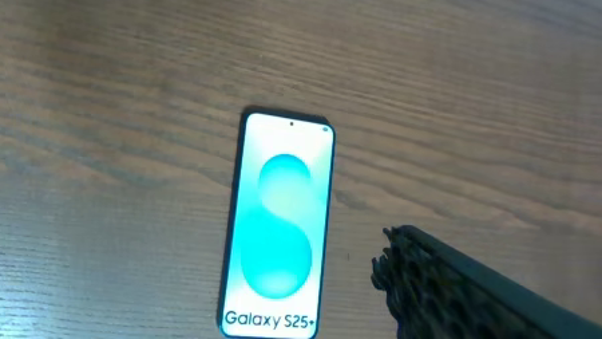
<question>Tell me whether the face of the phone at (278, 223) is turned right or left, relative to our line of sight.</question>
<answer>right</answer>
